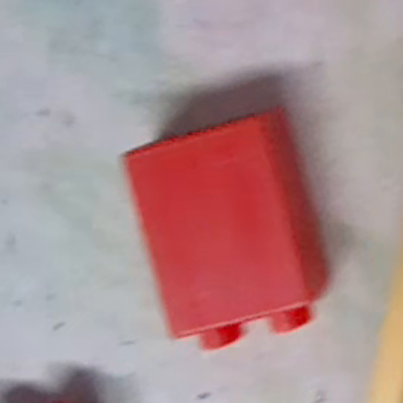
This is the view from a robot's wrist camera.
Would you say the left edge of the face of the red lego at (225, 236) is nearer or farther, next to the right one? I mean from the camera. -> farther
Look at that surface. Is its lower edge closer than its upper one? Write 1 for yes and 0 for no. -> 0
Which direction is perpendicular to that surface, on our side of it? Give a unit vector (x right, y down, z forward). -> [-0.34, 0.21, -0.92]
